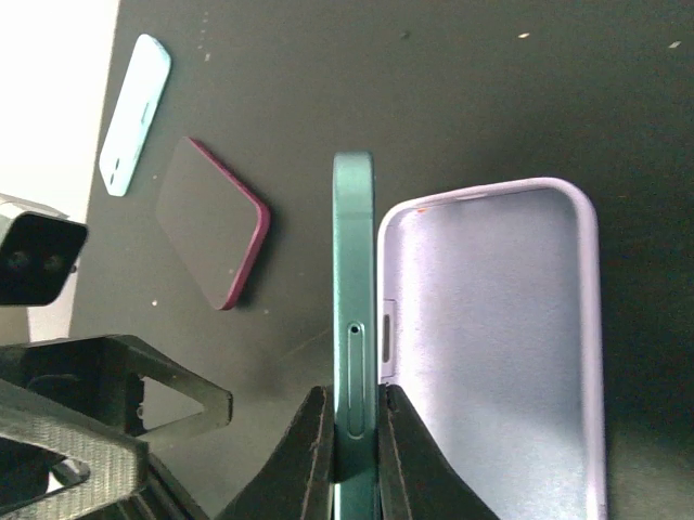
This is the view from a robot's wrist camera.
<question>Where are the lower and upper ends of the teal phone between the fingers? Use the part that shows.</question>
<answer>[357, 519] and [351, 152]</answer>
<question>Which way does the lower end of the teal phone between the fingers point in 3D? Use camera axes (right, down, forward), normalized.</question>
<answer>[0.01, 0.99, -0.12]</answer>
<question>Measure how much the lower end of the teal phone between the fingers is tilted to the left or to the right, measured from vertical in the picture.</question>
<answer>right by 1°</answer>
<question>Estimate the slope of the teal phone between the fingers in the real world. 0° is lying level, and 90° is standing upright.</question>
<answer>1°</answer>
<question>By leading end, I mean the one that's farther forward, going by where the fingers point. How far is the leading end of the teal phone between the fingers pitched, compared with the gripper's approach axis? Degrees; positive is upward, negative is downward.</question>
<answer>58</answer>
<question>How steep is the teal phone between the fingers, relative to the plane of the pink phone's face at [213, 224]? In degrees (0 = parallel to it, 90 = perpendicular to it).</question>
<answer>2°</answer>
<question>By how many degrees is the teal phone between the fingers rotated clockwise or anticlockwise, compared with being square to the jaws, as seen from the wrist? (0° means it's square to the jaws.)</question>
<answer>anticlockwise by 1°</answer>
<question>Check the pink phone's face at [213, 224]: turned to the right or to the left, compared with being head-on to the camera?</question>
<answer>left</answer>
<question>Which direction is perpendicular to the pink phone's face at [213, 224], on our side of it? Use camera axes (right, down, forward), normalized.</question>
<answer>[-0.70, -0.12, -0.71]</answer>
